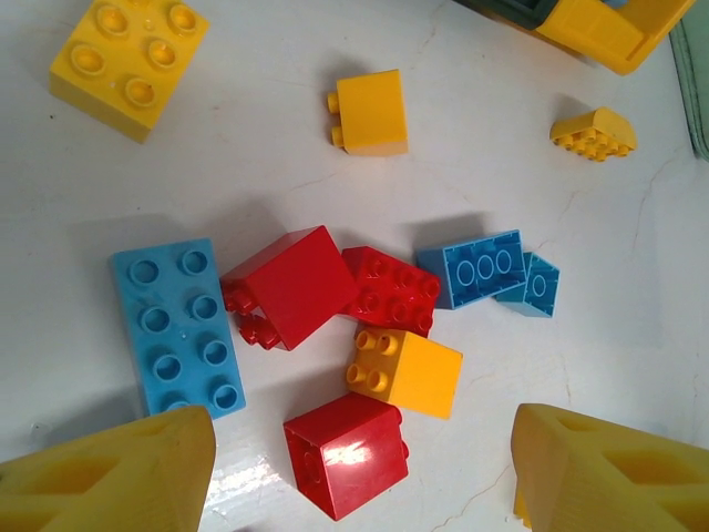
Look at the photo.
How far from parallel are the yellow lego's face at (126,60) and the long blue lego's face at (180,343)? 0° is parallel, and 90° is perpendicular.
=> 4 degrees
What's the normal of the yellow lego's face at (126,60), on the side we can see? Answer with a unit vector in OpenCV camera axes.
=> [0.58, 0.01, -0.82]
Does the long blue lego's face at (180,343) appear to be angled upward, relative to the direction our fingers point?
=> Yes
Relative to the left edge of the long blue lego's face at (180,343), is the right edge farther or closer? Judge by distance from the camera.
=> Farther
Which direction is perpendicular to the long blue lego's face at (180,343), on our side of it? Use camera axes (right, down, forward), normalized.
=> [0.56, -0.05, -0.83]
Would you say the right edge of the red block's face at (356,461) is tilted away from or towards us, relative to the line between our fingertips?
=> Away
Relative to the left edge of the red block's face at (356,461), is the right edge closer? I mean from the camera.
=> No
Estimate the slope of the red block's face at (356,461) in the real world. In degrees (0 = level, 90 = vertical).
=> 1 degree
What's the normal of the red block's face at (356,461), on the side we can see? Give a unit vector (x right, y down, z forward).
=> [0.56, -0.05, -0.83]
